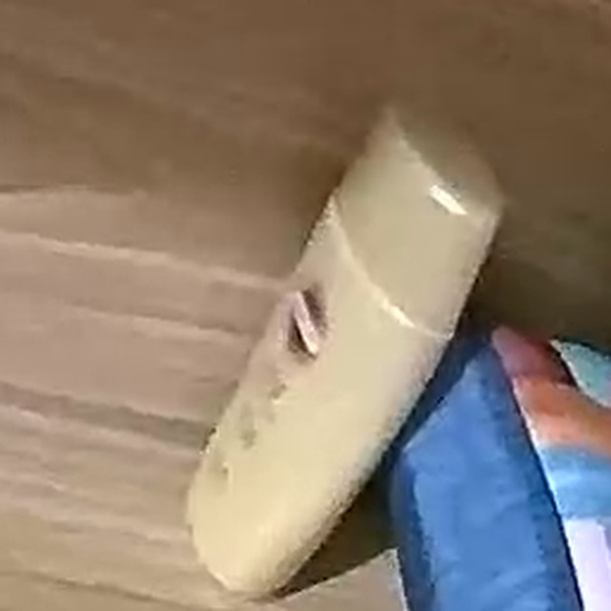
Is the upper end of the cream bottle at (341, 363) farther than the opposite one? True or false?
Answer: False.
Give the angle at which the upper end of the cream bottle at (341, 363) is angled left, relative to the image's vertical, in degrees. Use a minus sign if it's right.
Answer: -25
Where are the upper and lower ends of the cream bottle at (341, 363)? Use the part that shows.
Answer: (442, 129) and (223, 589)
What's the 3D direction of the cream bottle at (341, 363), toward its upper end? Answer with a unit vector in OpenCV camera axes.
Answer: x=0.39, y=-0.80, z=-0.47
